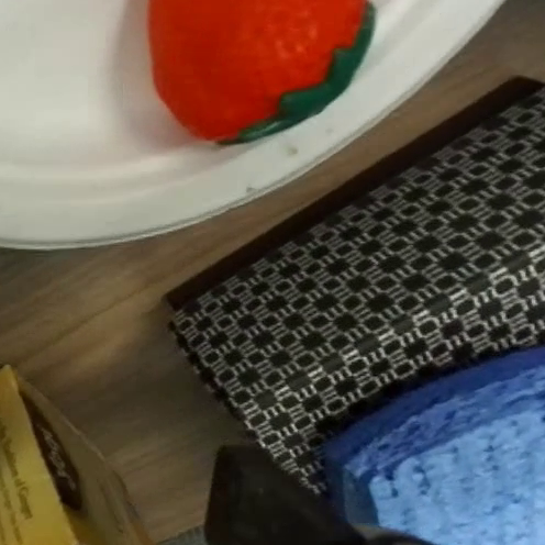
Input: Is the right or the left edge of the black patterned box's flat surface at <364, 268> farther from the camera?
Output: the left edge
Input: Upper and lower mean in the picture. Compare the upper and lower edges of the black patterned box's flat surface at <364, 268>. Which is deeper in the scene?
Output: the upper edge
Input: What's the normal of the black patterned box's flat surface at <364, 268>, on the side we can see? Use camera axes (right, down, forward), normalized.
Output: x=-0.36, y=-0.67, z=-0.66
